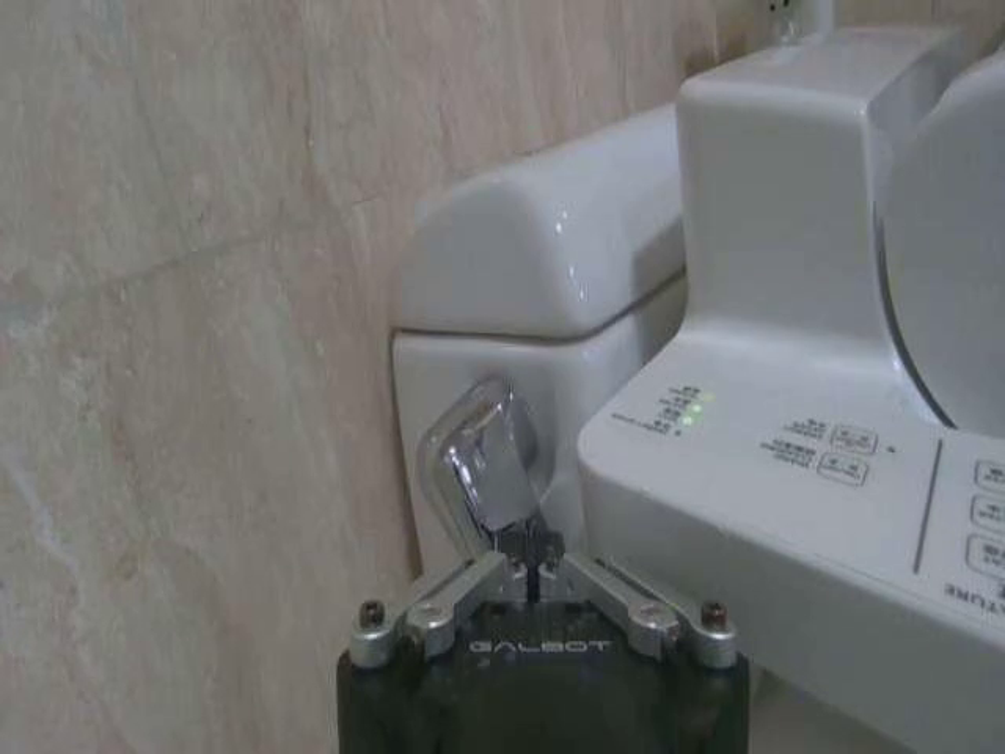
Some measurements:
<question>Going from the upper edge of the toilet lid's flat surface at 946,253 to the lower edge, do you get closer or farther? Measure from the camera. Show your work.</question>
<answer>Normal (right, down, forward): x=-0.70, y=0.34, z=-0.63
Result: Farther.</answer>
